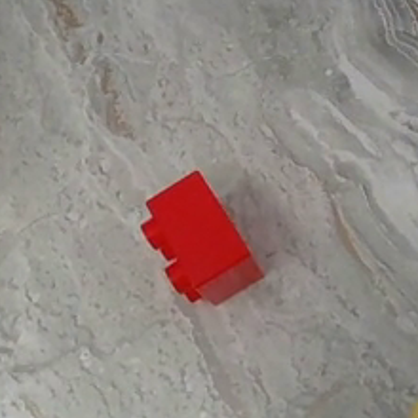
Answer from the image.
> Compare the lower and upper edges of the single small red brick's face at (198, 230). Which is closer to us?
lower
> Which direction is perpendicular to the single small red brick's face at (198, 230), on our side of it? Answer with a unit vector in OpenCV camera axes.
(-0.20, -0.26, -0.95)
